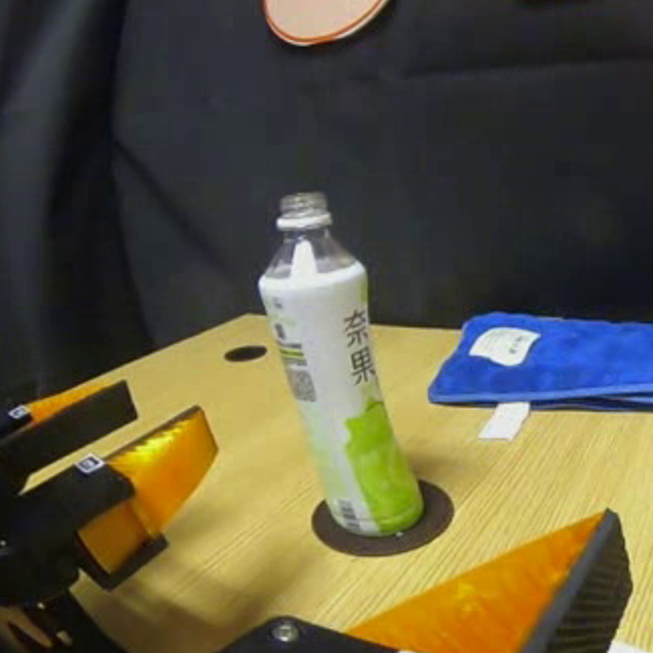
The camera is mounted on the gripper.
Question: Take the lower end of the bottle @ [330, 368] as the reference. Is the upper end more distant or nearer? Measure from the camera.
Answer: Nearer

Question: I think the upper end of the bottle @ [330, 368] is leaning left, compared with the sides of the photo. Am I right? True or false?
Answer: True

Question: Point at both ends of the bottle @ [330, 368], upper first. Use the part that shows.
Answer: [301, 194] and [387, 536]

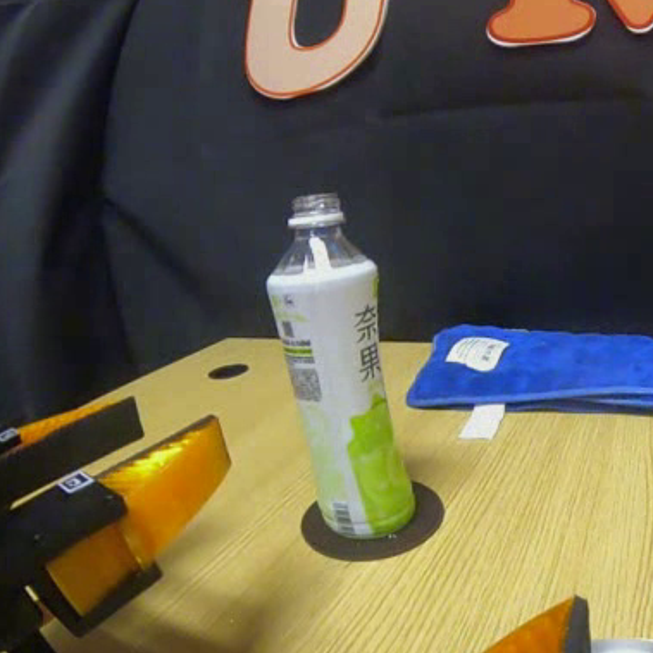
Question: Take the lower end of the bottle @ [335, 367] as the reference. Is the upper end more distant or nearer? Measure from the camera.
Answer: Nearer

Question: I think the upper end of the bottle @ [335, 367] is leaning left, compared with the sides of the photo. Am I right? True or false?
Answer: True

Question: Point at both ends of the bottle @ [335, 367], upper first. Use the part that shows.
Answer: [318, 193] and [375, 537]

